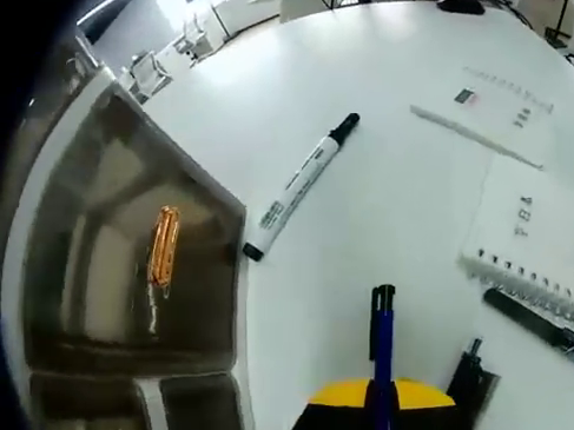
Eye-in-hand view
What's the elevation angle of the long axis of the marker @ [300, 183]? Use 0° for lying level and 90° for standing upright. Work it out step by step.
Ends: upper [357, 114]; lower [251, 258]
Axis, lower to upper (right, down, forward): (0.55, -0.82, 0.12)
Up: (-0.44, -0.44, -0.78)
Result: 1 deg
